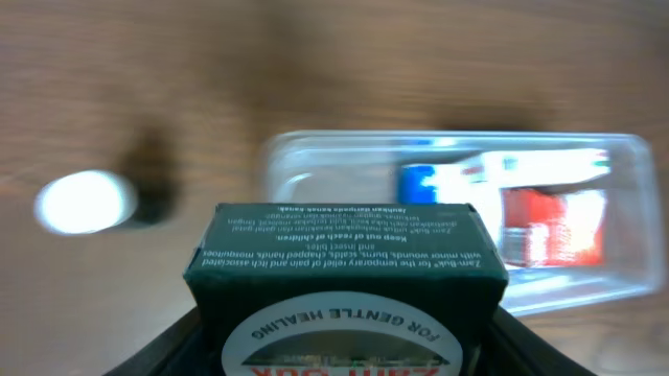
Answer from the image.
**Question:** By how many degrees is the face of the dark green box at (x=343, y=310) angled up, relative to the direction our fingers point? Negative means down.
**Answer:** -2

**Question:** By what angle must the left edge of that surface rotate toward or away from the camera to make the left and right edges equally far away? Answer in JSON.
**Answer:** {"turn": "none", "degrees": 0}

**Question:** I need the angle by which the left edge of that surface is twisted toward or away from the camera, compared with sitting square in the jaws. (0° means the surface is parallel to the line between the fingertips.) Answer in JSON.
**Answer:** {"direction": "none", "degrees": 0}

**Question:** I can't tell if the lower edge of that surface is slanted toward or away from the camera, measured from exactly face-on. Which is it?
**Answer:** away

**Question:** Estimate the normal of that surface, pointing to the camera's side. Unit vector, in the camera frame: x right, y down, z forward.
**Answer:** (-0.02, 0.47, -0.88)

